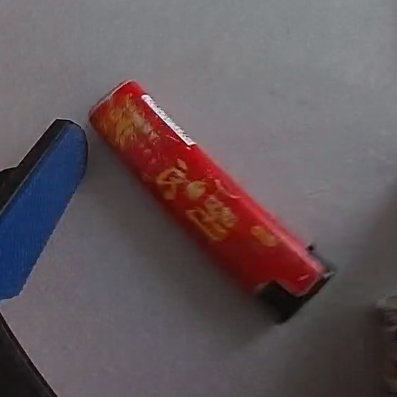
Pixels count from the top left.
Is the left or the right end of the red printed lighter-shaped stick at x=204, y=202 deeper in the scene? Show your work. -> Ends: right x=311, y=297; left x=106, y=96
Axis, left to right (right, down, forward): x=0.68, y=0.70, z=-0.22
Result: The left end.
